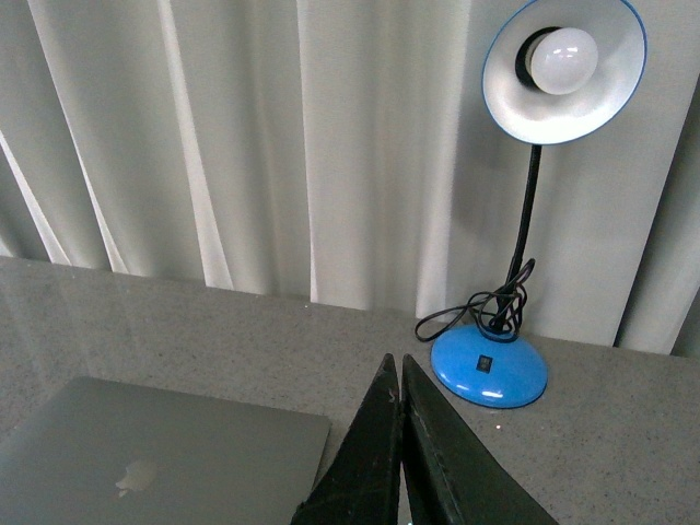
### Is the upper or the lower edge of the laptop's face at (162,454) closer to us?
Lower

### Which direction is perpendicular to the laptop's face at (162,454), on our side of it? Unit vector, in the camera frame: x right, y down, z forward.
(0.00, -0.88, -0.48)

